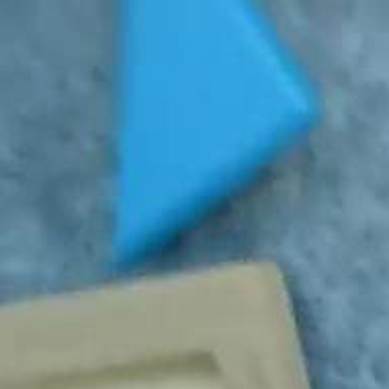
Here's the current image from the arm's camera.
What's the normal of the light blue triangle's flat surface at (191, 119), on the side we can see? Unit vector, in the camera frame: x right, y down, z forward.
(-0.38, 0.01, -0.93)
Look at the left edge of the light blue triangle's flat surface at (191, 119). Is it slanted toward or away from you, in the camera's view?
Away from me.
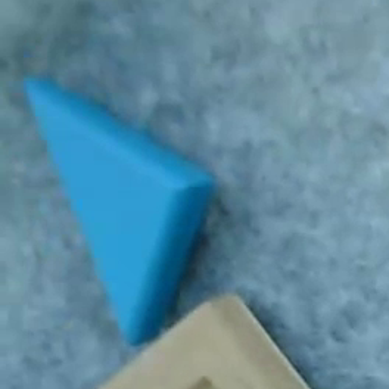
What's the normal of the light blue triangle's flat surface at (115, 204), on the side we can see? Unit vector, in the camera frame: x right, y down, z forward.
(-0.62, 0.11, -0.77)
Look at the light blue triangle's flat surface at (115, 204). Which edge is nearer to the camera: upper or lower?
The upper edge.
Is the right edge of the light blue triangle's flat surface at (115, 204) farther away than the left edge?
No.
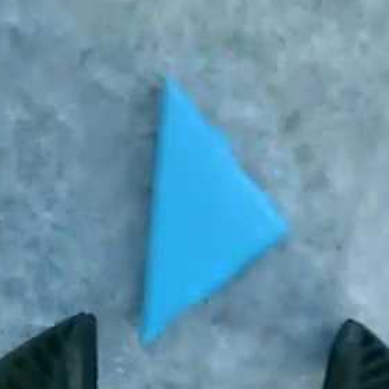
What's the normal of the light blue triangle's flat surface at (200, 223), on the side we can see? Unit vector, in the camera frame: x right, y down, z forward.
(0.05, 0.08, -1.00)
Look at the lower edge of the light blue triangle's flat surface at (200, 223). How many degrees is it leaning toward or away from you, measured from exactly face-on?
Away from me by 7°.
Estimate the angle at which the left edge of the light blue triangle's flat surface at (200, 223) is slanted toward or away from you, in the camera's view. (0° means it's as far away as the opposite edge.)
Toward me by 3°.
